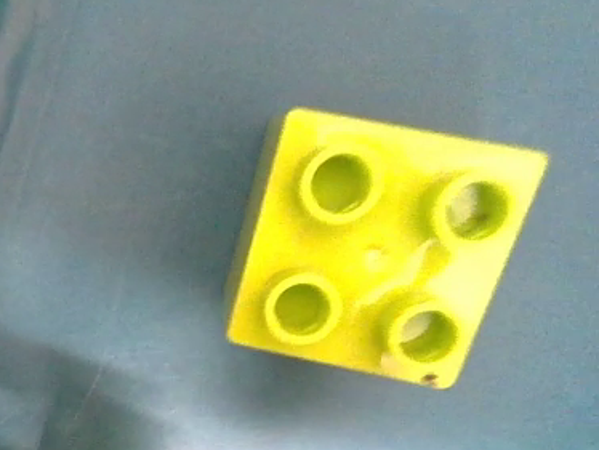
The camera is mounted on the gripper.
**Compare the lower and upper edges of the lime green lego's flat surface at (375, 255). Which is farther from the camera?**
the lower edge

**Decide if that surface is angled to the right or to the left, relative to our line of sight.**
to the right

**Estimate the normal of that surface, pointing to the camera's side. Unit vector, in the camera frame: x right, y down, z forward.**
(0.16, 0.11, -0.98)

